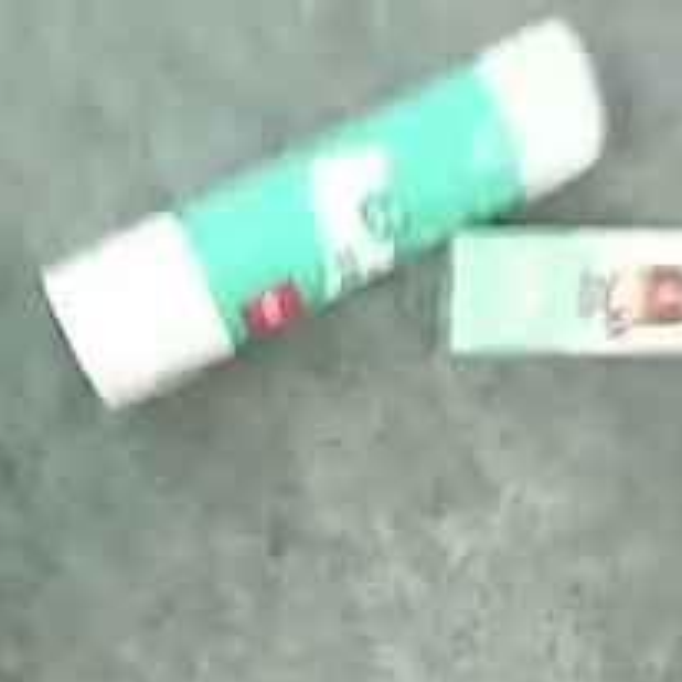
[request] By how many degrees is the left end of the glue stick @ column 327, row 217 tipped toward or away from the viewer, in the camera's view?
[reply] toward the viewer by 5°
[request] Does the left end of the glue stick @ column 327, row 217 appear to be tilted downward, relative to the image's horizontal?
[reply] yes
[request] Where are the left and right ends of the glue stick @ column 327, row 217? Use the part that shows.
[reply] column 73, row 347 and column 596, row 79
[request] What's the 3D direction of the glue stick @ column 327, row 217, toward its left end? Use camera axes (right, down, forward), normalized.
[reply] (-0.90, 0.43, -0.06)
